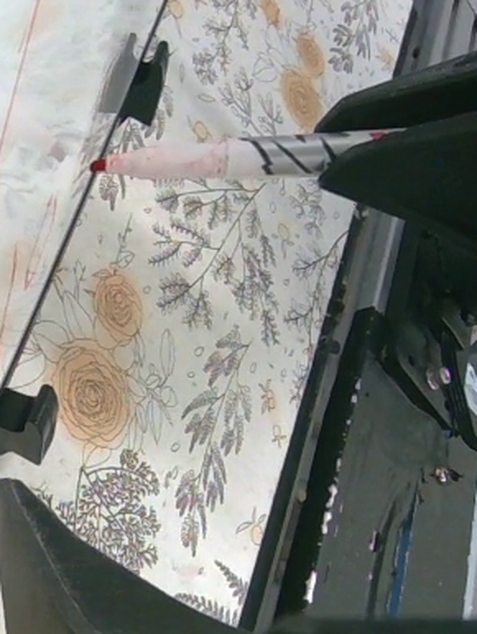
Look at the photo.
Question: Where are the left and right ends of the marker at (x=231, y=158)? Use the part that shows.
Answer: (x=89, y=168) and (x=395, y=146)

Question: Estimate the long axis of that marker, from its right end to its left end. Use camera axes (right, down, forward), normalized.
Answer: (-1.00, -0.01, -0.09)

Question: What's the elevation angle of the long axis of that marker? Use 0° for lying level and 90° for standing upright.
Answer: 48 deg

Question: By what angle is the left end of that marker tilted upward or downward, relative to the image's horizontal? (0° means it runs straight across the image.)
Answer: 4 deg down

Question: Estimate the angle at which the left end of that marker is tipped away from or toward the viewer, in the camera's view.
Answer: 4 deg toward

